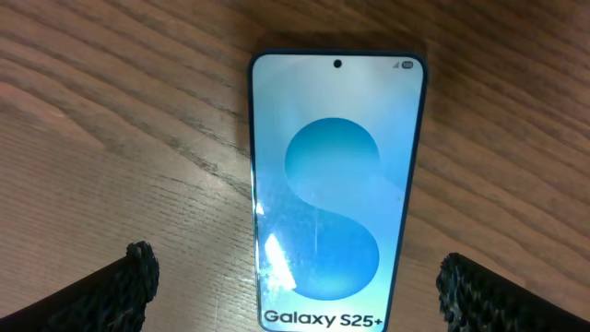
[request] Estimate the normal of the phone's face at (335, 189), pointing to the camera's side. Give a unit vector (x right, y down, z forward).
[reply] (-0.06, 0.35, -0.93)
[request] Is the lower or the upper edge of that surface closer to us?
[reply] the upper edge
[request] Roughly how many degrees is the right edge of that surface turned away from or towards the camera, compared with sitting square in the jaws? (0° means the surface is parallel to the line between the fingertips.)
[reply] 3 degrees towards the camera
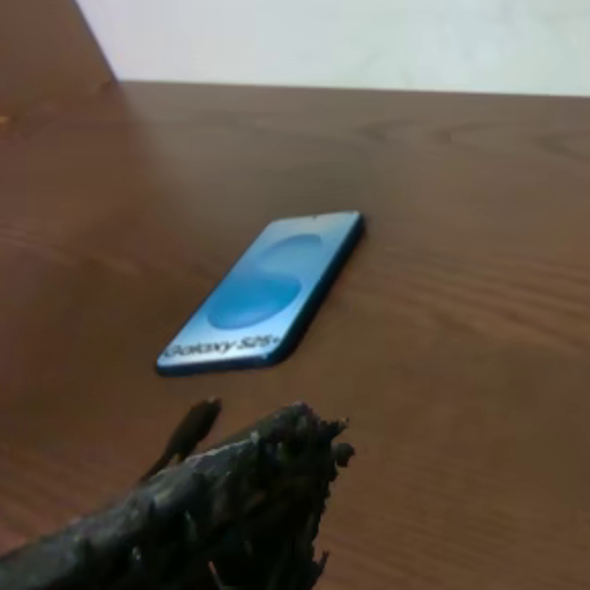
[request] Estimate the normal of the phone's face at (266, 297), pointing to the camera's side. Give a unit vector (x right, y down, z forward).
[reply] (-0.36, -0.79, -0.50)
